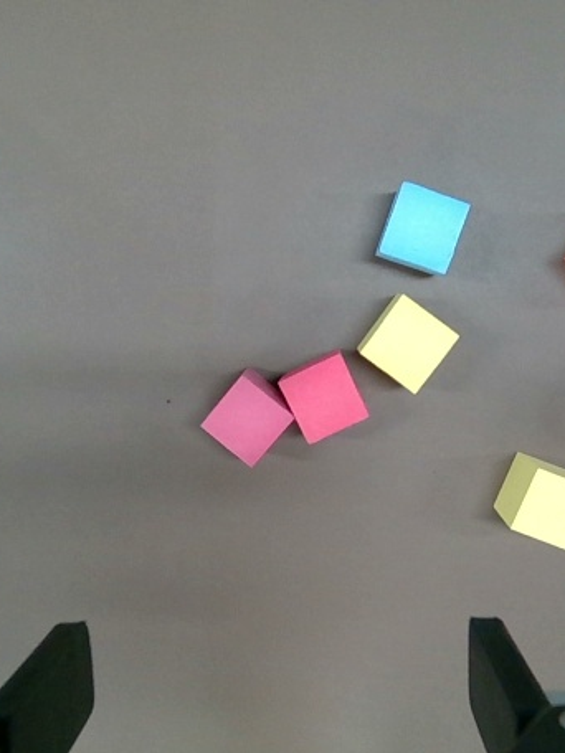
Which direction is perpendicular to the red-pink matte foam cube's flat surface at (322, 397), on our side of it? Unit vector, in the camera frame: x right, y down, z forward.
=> x=-0.07, y=0.13, z=-0.99
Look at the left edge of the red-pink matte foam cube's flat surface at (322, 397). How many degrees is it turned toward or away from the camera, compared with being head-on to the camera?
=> Away from the camera by 1°
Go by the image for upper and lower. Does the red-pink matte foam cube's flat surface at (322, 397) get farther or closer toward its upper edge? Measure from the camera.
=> Closer
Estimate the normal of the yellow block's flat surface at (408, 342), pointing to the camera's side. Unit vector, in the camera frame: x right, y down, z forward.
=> x=-0.11, y=0.16, z=-0.98
